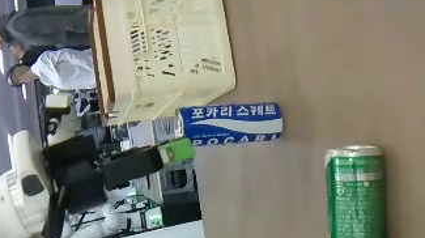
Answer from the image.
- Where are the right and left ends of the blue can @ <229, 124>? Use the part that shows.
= <282, 120> and <176, 130>
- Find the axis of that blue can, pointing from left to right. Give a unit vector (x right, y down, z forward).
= (0.92, -0.10, 0.37)
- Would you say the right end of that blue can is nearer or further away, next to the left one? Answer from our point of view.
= Further away
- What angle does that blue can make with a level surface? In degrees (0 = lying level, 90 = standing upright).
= 83°
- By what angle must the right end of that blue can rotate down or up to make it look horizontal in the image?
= Turn it 5° down
